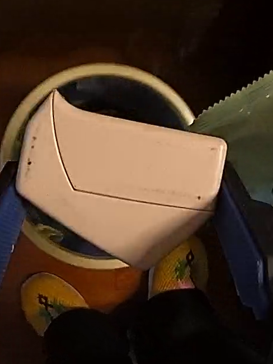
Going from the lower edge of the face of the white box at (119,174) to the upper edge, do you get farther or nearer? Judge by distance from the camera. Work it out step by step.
Normal (right, down, forward): [0.09, 0.19, -0.98]
Result: Nearer
